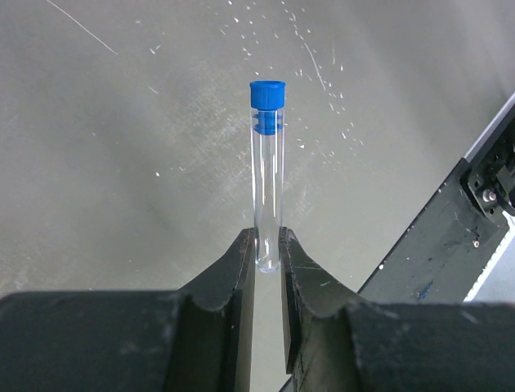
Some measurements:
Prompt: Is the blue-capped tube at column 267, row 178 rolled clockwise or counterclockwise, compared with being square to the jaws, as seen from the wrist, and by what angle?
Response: 0°

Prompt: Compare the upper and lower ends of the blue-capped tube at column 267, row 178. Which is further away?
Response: the lower end

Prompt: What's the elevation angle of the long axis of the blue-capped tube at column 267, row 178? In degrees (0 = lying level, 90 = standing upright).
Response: 22°

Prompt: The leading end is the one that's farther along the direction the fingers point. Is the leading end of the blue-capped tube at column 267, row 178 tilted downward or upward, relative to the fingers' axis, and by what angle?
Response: 68° upward

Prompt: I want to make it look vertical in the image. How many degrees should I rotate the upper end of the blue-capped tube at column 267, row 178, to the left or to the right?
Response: turn it 1° to the right

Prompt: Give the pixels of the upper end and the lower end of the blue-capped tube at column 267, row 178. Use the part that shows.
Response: column 266, row 81 and column 268, row 272

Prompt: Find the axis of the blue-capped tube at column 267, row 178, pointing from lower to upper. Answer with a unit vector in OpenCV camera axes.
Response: (-0.02, -0.88, -0.47)

